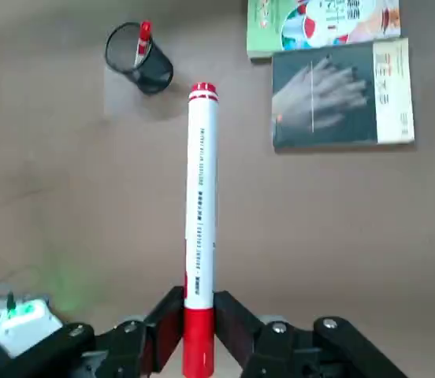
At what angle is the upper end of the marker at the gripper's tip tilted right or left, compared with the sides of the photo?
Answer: 2 deg right.
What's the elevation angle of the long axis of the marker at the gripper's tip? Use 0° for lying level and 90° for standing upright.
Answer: 3 deg.
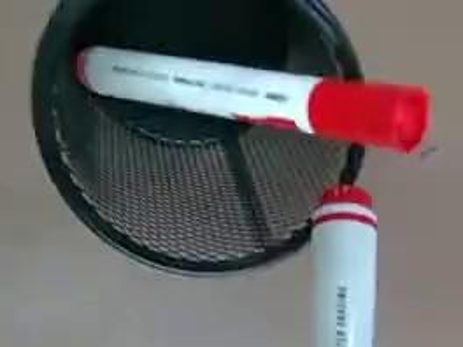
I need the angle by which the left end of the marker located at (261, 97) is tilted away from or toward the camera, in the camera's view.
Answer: 47 deg away.
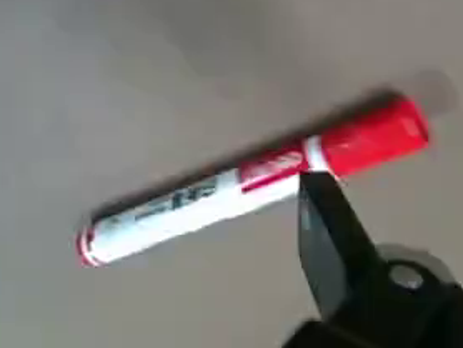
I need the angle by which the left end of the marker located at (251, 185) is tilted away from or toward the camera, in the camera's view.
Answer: 29 deg away.
